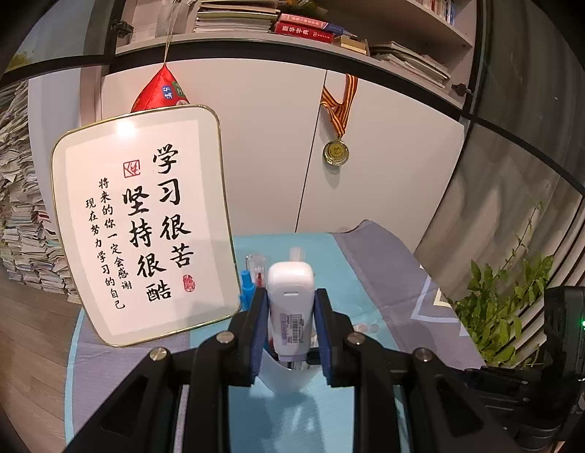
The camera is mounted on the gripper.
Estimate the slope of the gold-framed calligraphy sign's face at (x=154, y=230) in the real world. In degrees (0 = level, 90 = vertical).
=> 65 degrees
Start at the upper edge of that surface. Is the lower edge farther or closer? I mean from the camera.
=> Farther
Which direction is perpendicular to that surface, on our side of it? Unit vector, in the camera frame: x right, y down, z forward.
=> (0.52, 0.16, -0.84)
